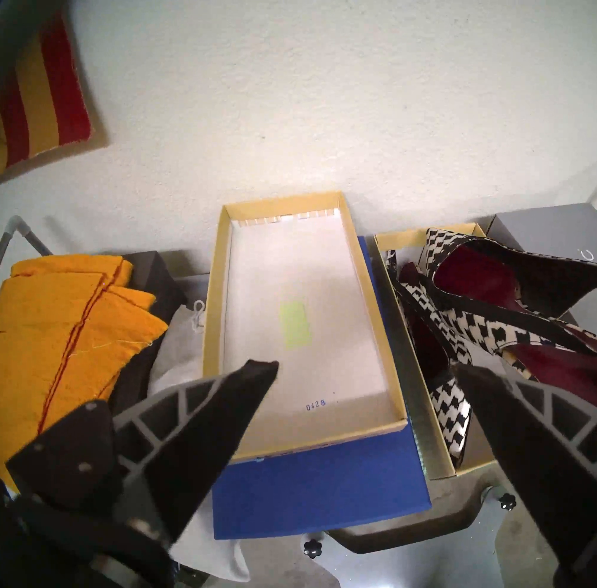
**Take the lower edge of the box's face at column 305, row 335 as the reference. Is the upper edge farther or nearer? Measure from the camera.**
farther

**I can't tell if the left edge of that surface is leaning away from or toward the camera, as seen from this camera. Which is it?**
away

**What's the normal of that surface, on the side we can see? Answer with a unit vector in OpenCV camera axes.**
x=-0.18, y=-0.57, z=-0.80

